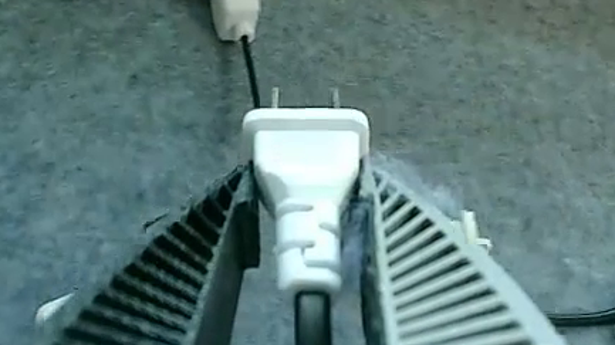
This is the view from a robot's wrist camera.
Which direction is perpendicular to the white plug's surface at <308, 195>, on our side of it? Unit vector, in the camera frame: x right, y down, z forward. x=-0.03, y=-0.52, z=-0.85
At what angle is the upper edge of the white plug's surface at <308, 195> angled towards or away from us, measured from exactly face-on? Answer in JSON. {"direction": "away", "degrees": 29}
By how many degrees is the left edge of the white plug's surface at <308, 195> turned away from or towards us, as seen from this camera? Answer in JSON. {"direction": "away", "degrees": 2}
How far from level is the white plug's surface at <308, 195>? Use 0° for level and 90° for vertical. 20 degrees
